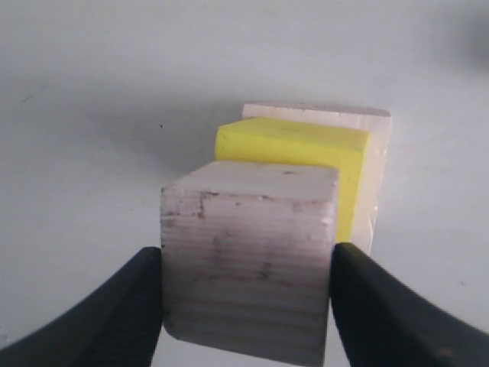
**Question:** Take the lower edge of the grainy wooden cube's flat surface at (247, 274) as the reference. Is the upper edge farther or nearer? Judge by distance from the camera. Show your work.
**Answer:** Normal (right, down, forward): x=-0.20, y=0.21, z=-0.96
Result: Nearer

